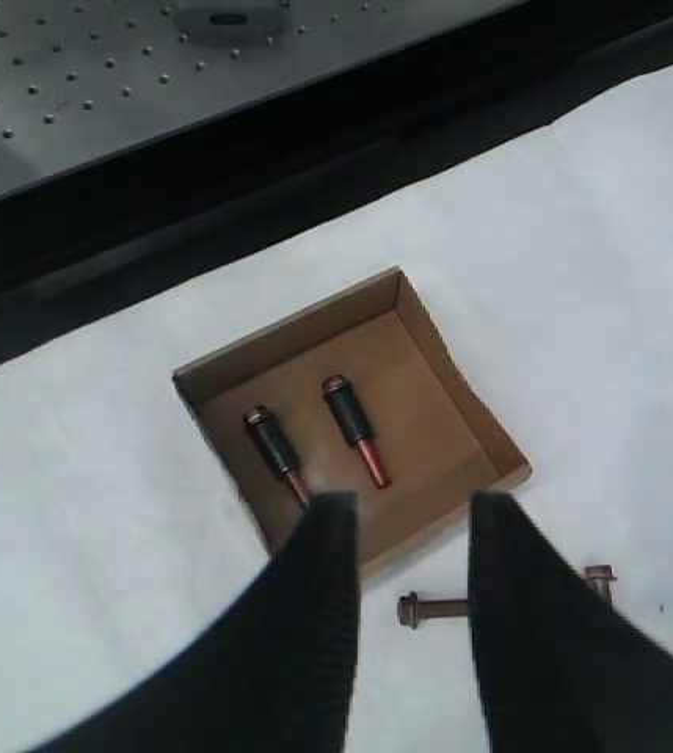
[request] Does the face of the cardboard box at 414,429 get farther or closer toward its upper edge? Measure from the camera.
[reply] farther
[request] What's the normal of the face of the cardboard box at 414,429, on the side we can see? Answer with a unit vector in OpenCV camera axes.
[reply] (0.05, -0.32, -0.95)
